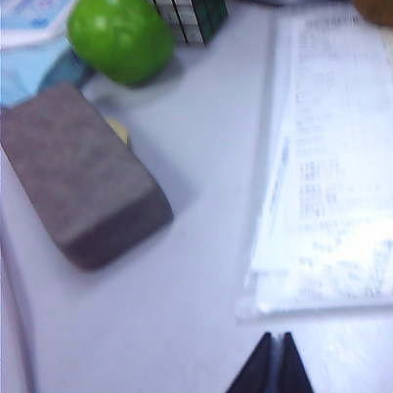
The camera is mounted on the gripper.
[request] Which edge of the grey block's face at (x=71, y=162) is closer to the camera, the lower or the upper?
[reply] lower
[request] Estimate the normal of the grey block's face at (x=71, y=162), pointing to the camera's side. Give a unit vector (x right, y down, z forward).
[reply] [-0.29, -0.62, -0.73]
